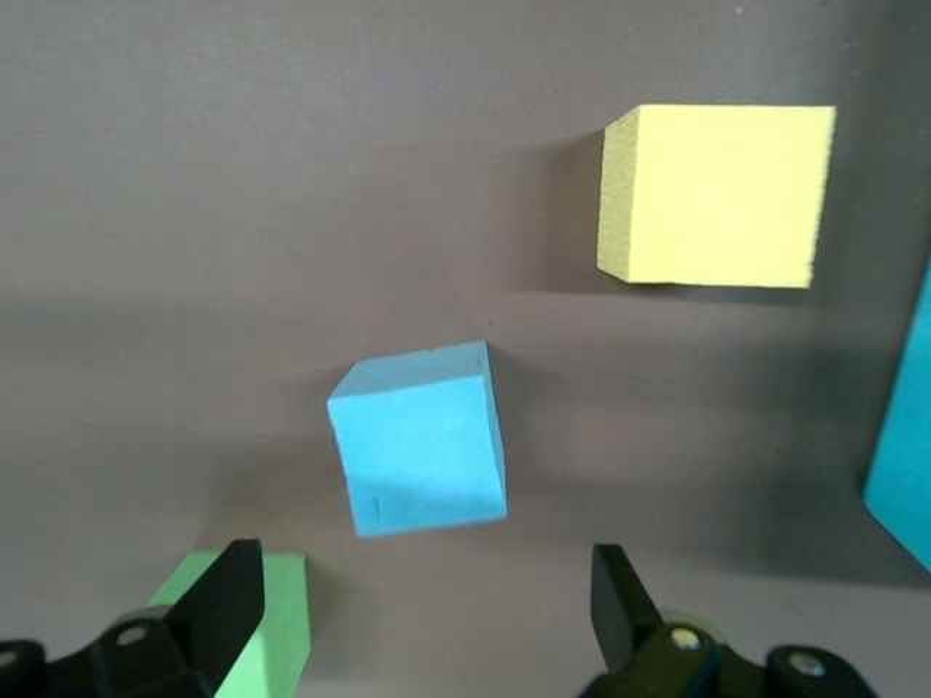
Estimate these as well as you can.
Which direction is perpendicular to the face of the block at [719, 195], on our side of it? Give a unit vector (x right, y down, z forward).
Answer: x=-0.07, y=0.24, z=-0.97
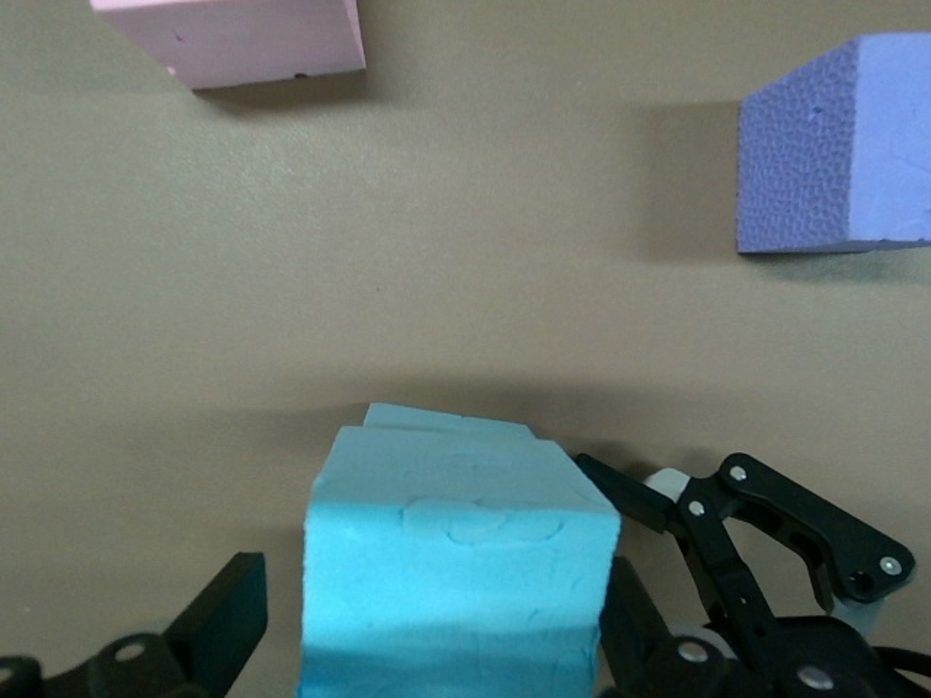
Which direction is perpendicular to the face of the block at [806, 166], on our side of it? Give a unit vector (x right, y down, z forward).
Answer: x=-0.99, y=0.04, z=-0.11
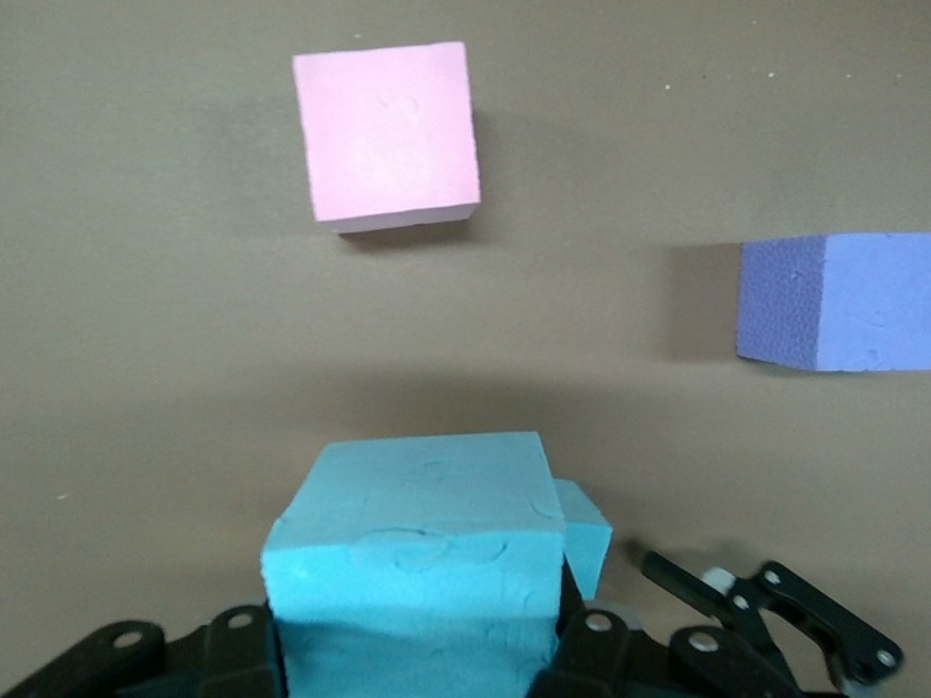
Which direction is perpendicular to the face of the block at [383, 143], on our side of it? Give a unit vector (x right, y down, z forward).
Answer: x=0.11, y=0.13, z=-0.99
